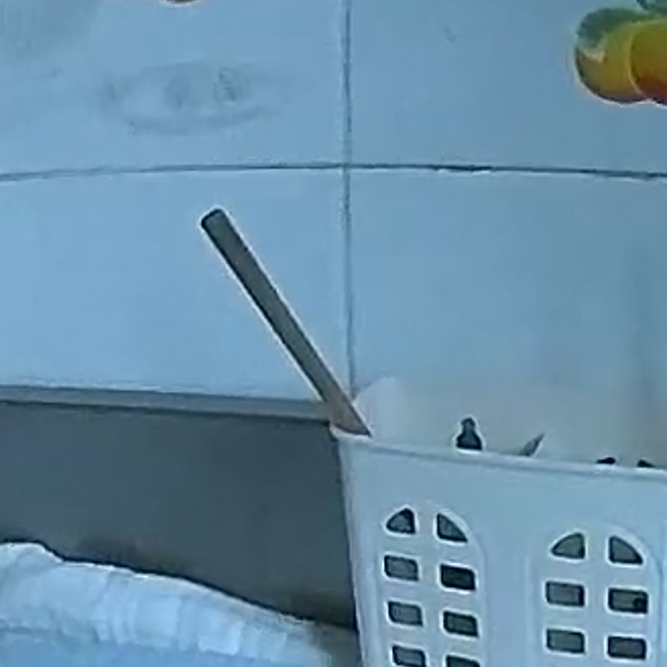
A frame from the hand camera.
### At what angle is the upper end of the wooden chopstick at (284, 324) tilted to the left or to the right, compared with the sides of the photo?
34 degrees left

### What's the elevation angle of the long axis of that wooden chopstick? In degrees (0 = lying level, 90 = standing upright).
60 degrees

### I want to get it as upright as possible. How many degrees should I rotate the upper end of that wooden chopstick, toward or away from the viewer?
Turn it 12 degrees away from the viewer

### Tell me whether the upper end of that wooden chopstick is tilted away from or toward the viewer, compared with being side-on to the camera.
Toward

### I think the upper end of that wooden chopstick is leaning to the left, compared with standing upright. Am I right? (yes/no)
Yes

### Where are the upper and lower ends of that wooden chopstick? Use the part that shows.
(208, 210) and (362, 438)

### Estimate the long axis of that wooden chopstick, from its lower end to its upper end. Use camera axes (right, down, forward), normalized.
x=-0.50, y=-0.76, z=-0.41

